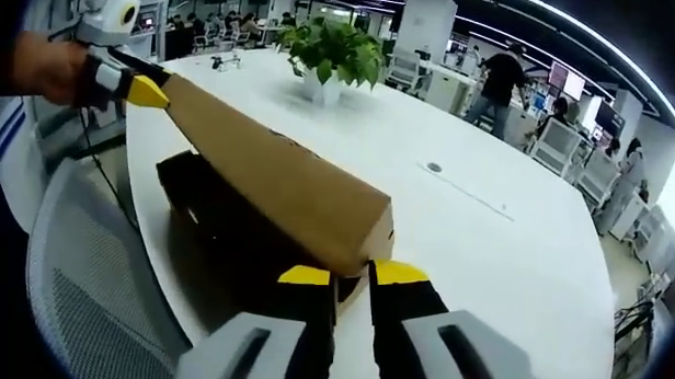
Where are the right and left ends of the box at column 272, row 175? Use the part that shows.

column 391, row 255 and column 165, row 82

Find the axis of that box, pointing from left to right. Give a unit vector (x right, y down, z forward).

(0.79, 0.49, -0.38)

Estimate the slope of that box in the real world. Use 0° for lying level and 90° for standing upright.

1°

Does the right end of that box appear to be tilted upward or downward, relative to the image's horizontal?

Downward

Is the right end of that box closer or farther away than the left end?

Closer

